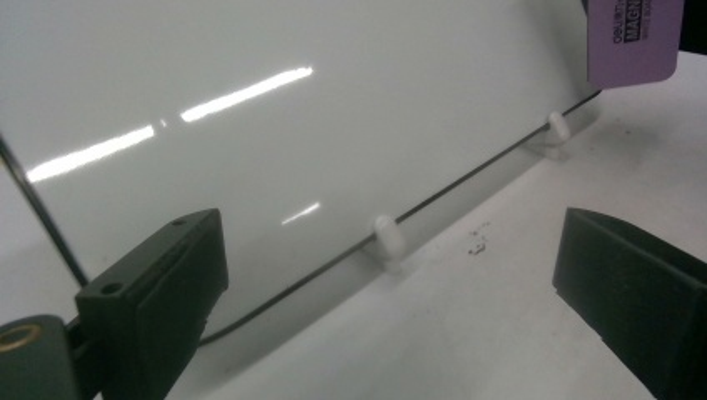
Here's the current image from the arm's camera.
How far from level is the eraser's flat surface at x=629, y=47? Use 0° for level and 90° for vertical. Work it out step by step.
Normal (right, down, forward): (-0.14, 0.43, -0.89)
Up: (-0.03, -0.74, -0.67)
Result: 73 degrees
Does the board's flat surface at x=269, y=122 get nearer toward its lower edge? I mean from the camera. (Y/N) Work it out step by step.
Normal (right, down, forward): (0.44, -0.09, -0.89)
Result: Y
